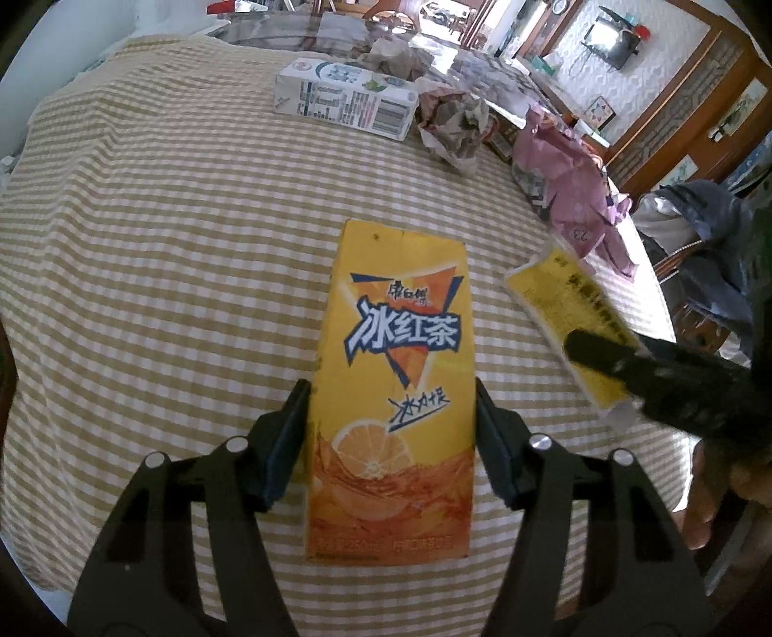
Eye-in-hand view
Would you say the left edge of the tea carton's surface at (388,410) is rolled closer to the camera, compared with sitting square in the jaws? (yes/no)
yes
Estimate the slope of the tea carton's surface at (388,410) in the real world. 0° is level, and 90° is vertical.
4°
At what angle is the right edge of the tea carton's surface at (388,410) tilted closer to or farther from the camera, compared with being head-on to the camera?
farther by 12°
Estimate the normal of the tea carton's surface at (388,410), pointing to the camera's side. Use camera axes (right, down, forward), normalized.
(0.20, -0.38, -0.90)
